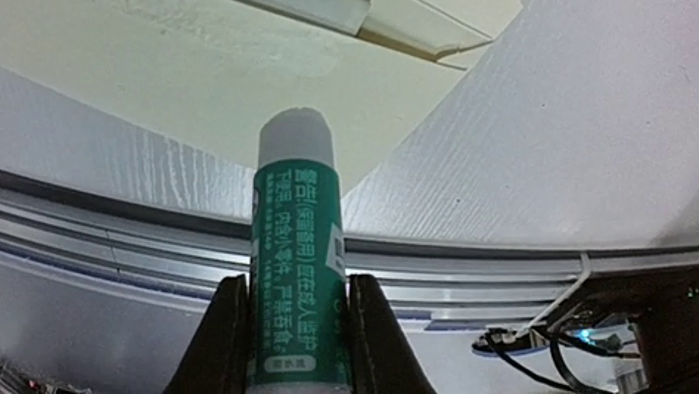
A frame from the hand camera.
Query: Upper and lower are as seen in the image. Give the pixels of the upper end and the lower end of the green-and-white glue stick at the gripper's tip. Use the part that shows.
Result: (290, 109) and (307, 393)
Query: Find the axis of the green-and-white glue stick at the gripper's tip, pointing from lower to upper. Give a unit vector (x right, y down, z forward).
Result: [-0.11, -0.86, 0.51]
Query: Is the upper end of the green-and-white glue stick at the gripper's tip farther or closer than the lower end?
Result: Farther
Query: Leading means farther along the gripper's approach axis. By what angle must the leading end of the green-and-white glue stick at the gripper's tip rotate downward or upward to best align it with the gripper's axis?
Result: Turn it 15 degrees down
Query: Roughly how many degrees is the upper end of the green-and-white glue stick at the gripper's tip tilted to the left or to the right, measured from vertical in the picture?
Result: 3 degrees left
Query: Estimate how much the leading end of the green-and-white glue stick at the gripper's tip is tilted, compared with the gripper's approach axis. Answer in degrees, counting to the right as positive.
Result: -3
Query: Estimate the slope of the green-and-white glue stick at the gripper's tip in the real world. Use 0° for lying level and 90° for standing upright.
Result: 82 degrees
